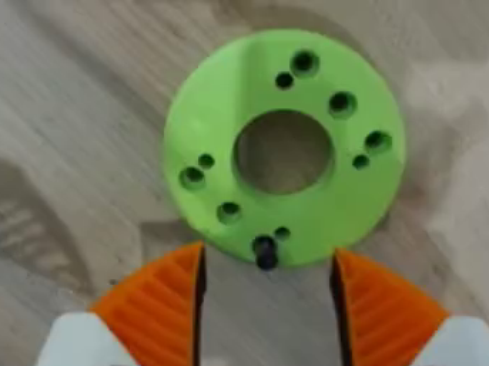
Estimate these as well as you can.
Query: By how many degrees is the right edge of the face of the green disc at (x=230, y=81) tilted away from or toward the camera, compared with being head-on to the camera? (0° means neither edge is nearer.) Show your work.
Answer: Normal (right, down, forward): [-0.06, 0.32, -0.95]
Result: Toward by 5 deg
